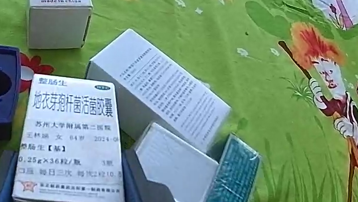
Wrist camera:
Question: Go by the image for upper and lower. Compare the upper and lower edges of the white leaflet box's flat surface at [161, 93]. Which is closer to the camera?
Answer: lower

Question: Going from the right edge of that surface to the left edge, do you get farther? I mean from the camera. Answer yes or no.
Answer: no

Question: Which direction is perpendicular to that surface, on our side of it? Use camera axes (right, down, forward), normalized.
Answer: [0.41, -0.52, -0.75]

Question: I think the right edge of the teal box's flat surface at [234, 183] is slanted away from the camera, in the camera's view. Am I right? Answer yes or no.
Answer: yes

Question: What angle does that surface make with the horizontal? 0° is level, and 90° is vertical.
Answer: 2°

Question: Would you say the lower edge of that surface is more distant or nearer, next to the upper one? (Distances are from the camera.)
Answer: nearer

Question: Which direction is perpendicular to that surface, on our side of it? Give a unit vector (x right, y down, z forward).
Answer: [0.46, -0.50, -0.74]

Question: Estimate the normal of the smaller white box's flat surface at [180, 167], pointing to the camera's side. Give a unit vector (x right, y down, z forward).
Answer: [0.42, -0.49, -0.76]

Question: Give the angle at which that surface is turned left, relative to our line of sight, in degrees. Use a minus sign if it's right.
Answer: -28

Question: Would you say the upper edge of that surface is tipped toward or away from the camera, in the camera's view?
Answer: away

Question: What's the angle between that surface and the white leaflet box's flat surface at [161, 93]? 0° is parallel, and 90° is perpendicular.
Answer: 2°

